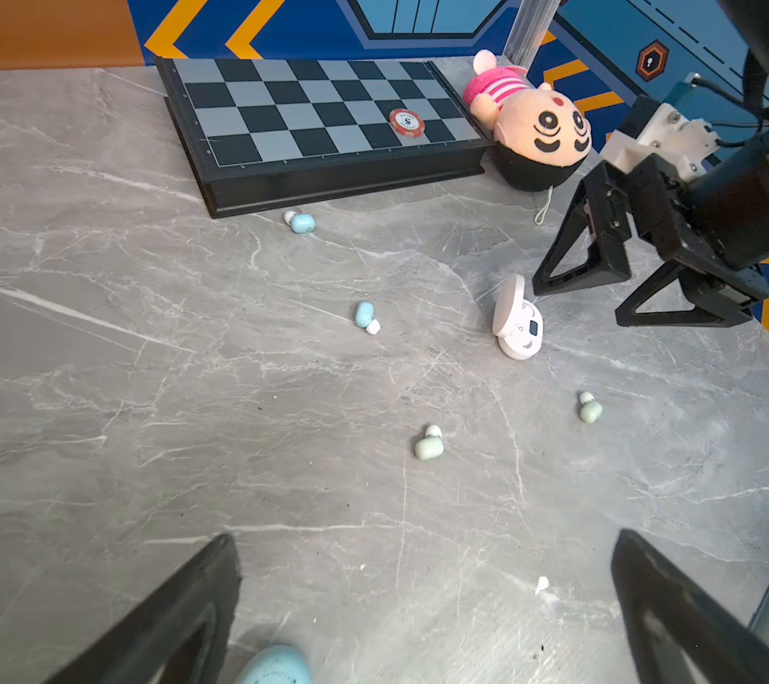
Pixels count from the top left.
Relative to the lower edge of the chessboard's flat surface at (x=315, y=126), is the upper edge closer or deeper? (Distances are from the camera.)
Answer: Deeper
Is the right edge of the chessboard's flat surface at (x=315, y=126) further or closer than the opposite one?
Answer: Further
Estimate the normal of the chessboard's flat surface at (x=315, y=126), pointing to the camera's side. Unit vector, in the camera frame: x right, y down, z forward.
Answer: x=0.19, y=-0.48, z=-0.85
